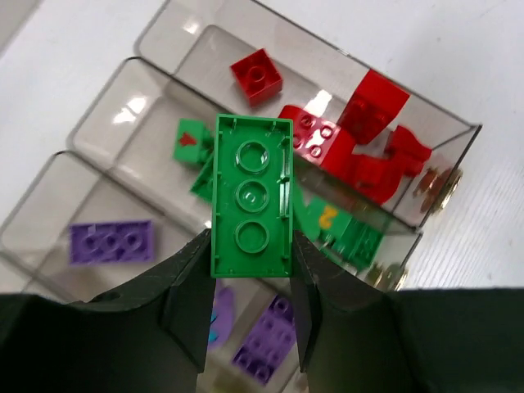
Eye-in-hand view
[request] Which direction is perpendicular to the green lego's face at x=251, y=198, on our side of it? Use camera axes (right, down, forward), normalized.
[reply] x=0.21, y=-0.17, z=-0.96
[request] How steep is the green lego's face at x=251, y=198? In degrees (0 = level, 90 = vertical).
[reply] 14°
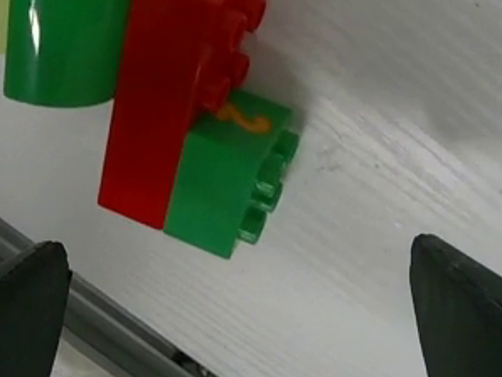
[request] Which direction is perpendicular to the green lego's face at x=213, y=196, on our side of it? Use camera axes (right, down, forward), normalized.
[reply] x=-0.27, y=0.49, z=-0.83
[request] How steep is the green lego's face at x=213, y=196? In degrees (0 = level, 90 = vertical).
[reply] 2°
